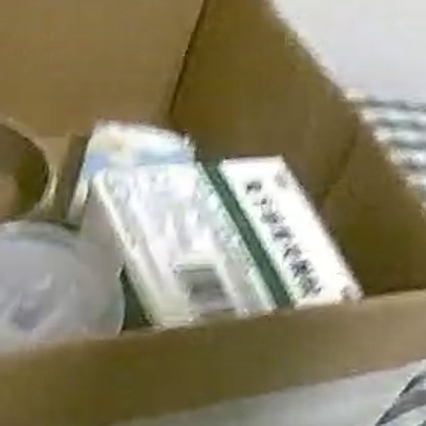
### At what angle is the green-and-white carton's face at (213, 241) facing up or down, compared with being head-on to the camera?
43° up

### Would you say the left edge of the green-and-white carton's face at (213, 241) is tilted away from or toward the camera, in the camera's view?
toward

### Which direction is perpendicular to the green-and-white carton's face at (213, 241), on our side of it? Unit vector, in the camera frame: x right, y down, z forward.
x=0.27, y=-0.68, z=-0.68

